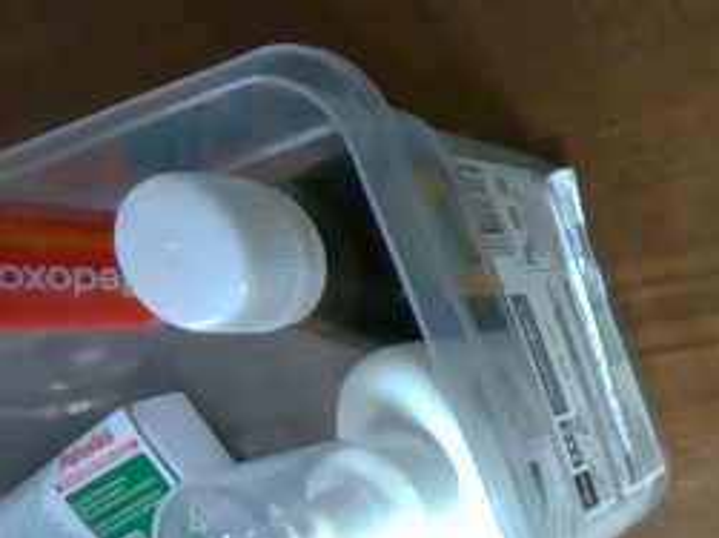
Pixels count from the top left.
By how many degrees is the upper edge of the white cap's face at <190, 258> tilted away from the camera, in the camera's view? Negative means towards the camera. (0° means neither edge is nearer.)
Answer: -4
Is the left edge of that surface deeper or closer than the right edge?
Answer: Deeper.
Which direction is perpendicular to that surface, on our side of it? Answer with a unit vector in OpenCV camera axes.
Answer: (-0.58, 0.05, -0.82)
